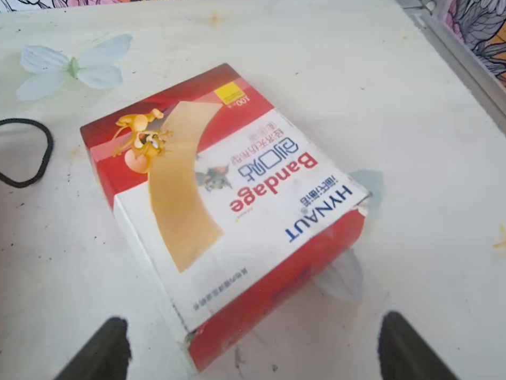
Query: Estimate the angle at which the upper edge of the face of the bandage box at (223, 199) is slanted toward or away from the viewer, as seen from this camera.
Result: away from the viewer by 36 degrees
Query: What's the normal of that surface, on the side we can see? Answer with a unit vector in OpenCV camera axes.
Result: (-0.02, -0.60, -0.80)
